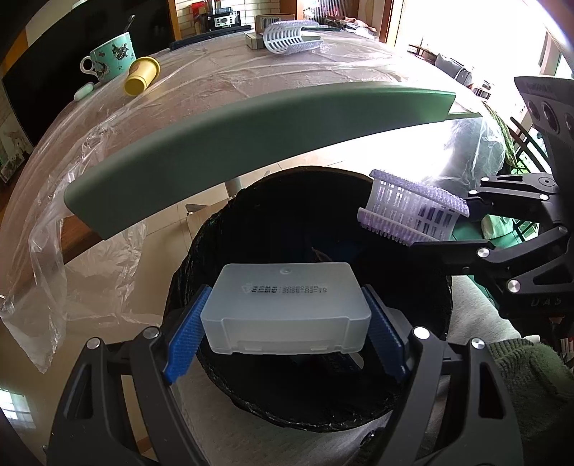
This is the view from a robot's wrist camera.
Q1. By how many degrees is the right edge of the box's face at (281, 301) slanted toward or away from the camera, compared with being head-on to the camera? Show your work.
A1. Normal (right, down, forward): x=-0.01, y=-0.93, z=-0.36
Result: toward the camera by 2°

